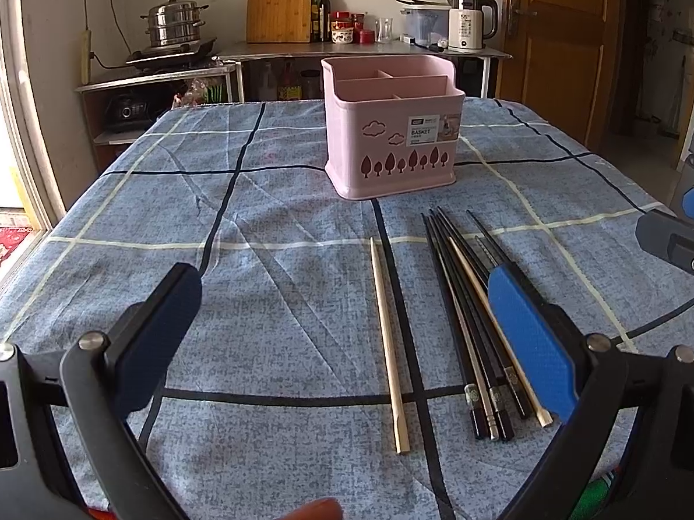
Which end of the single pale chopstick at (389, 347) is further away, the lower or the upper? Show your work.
Ends: upper (373, 237); lower (403, 454)
Axis, lower to upper (right, down, forward): [-0.03, -0.66, 0.75]
Result: upper
